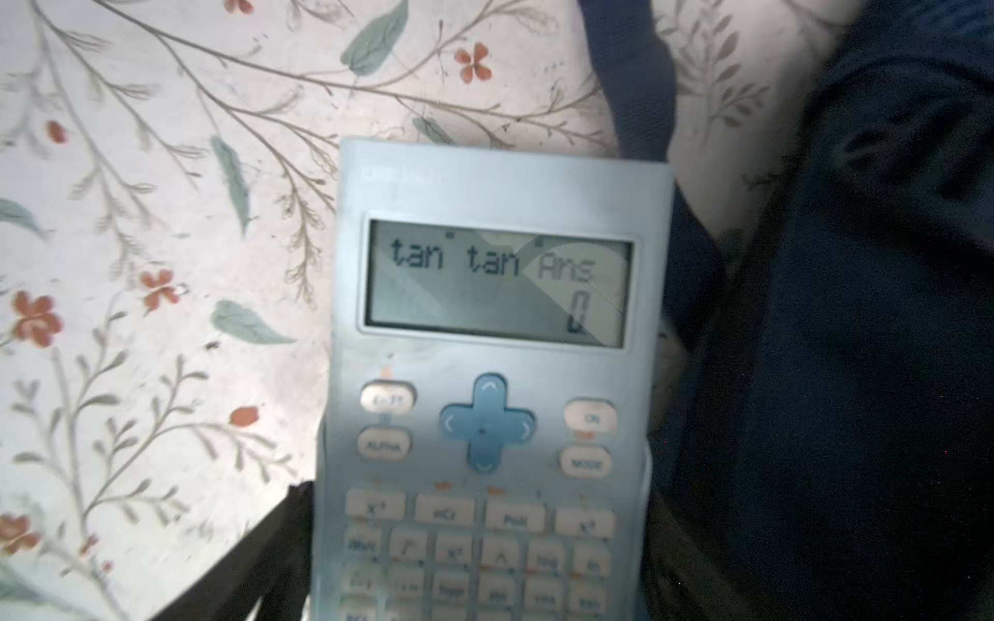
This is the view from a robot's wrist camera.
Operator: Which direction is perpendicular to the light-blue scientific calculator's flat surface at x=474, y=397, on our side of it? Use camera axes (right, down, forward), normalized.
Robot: [0.06, 0.03, -1.00]
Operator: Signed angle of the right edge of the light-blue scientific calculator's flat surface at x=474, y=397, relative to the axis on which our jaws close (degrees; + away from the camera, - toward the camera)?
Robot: 0
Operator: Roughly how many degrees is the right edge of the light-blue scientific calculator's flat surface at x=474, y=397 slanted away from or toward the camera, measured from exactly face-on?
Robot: 0°
